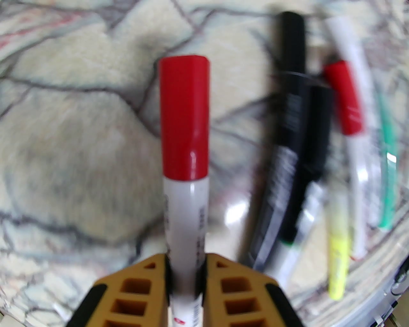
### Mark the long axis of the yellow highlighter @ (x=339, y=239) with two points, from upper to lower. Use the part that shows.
(x=335, y=177) and (x=334, y=300)

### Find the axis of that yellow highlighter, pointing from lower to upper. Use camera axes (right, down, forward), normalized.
(-0.39, -0.89, -0.24)

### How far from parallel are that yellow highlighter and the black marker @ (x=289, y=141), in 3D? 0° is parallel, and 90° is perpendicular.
29°

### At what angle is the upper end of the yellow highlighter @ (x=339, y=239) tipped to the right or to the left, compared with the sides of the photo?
1° right

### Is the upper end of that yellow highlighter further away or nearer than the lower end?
nearer

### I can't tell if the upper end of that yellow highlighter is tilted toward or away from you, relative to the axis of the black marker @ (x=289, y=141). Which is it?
toward

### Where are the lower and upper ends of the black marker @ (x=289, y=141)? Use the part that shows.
(x=255, y=270) and (x=293, y=12)

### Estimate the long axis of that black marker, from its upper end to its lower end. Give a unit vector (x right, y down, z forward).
(-0.11, 0.96, 0.24)

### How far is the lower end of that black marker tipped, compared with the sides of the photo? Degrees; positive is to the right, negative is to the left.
-8

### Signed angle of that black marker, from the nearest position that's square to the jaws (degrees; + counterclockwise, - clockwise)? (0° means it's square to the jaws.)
-5

